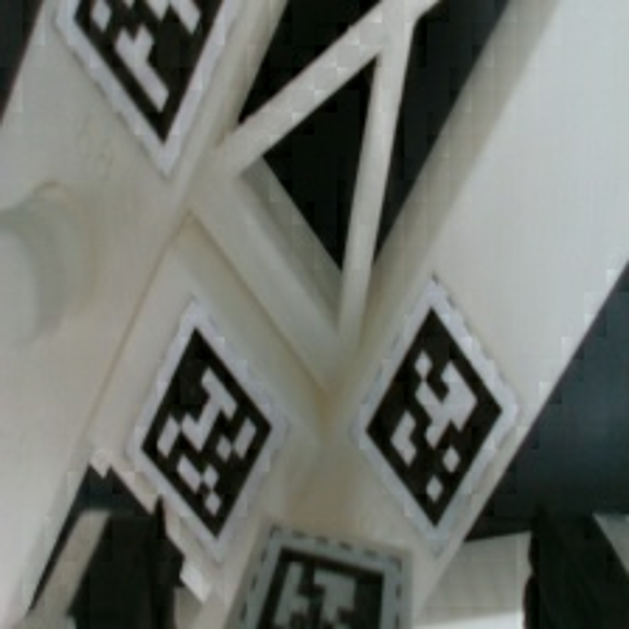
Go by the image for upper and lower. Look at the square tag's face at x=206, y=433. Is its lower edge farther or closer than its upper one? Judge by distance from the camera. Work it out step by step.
Normal (right, down, forward): (0.00, 0.29, -0.96)
Result: Farther
